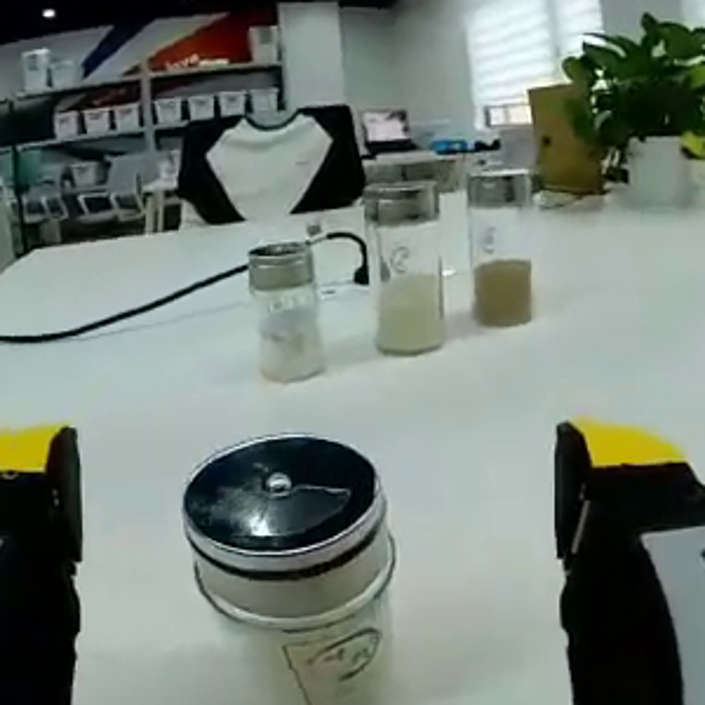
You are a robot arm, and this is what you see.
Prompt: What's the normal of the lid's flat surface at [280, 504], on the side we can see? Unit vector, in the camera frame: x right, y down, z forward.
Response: (-0.05, -0.88, -0.48)

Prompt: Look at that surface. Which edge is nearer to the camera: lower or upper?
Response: Lower

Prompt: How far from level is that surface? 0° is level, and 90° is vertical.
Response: 4 degrees

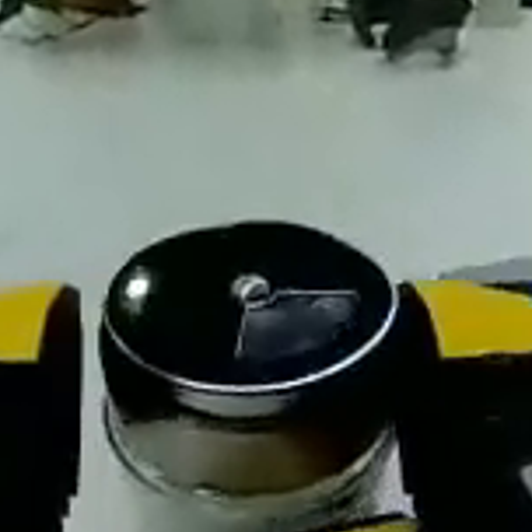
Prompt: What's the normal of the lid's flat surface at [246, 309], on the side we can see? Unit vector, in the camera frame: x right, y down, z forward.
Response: (-0.02, -0.70, -0.71)

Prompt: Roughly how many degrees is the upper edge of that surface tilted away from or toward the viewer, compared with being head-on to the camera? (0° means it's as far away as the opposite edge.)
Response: 41 degrees away

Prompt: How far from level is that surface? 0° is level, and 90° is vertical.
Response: 15 degrees

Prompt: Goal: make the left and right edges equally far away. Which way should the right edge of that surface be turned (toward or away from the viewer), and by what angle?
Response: Turn it 3 degrees away from the viewer

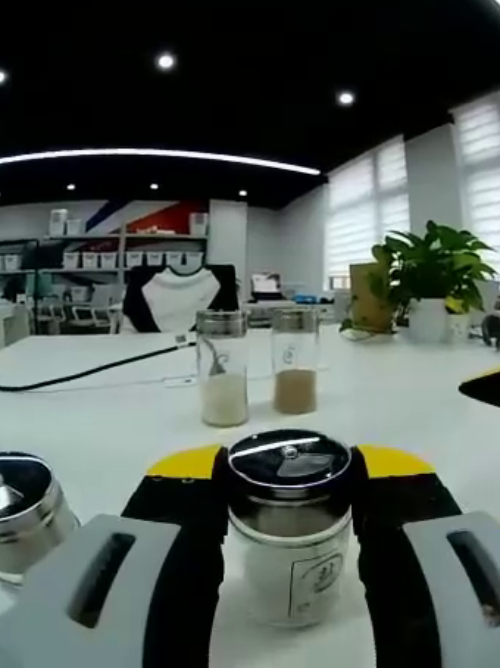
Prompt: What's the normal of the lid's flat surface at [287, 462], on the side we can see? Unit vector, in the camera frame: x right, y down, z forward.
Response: (0.01, -0.98, -0.21)

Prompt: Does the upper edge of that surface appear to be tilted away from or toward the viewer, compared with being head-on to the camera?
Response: Away

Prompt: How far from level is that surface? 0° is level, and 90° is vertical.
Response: 4 degrees

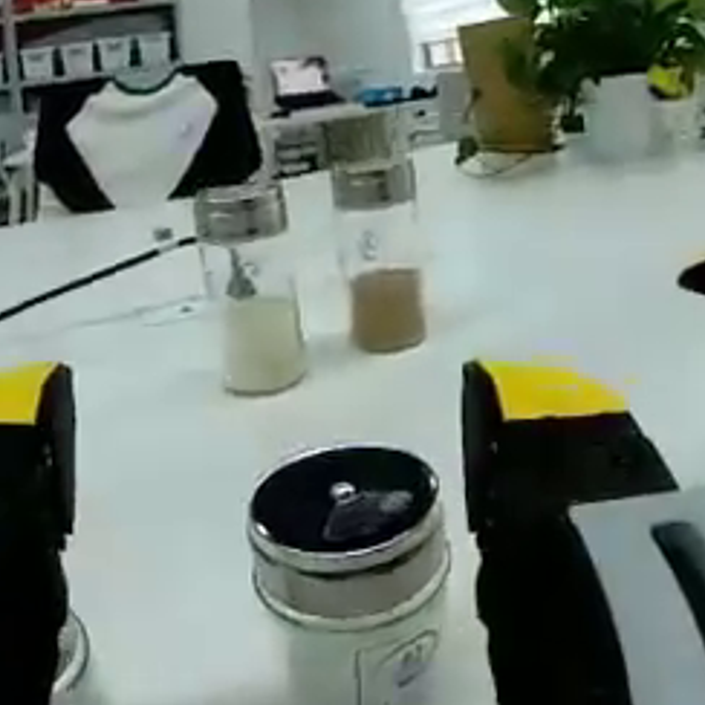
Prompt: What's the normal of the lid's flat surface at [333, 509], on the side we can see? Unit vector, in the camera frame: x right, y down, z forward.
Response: (-0.09, -0.88, -0.46)

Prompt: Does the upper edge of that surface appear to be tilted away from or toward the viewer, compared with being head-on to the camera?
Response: Away

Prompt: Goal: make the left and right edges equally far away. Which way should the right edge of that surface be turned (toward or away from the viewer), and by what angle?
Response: Turn it 8 degrees away from the viewer

